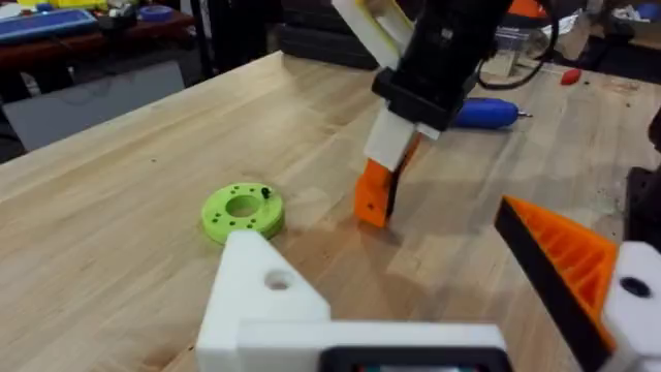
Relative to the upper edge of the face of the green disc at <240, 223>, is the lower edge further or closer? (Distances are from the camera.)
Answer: closer
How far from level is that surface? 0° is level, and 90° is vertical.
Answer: 1°
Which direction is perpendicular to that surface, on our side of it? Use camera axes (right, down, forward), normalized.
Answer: [0.01, -0.78, -0.62]
